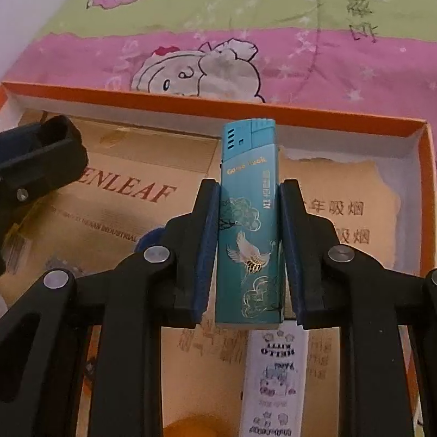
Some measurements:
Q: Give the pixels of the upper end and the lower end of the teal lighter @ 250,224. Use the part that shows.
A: 251,118 and 249,328
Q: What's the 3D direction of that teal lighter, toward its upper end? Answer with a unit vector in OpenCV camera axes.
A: x=0.05, y=-0.97, z=0.23
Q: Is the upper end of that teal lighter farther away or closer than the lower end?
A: farther away
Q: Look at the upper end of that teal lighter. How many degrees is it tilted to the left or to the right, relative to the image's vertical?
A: 1° right
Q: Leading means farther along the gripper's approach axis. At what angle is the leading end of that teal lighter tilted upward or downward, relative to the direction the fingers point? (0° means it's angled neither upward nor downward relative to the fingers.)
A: 42° up
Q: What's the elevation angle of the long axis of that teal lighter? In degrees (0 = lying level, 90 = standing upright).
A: 6°
